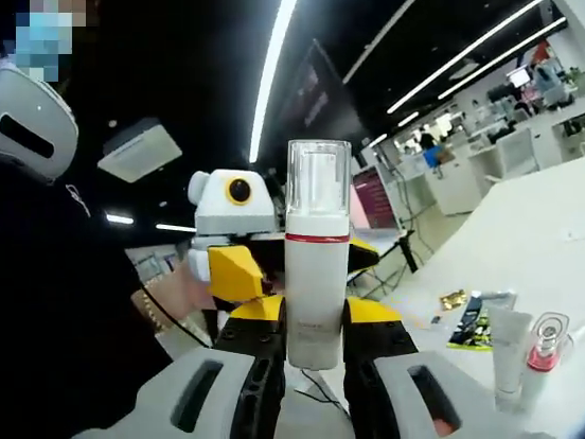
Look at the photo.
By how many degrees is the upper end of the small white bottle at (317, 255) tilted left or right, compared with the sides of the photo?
Right by 3°.
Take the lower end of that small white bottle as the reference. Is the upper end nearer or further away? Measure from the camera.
Nearer.
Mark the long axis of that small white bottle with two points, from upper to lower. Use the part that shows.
(322, 140) and (311, 369)
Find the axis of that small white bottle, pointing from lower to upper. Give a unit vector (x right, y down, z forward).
(0.03, -0.99, -0.15)
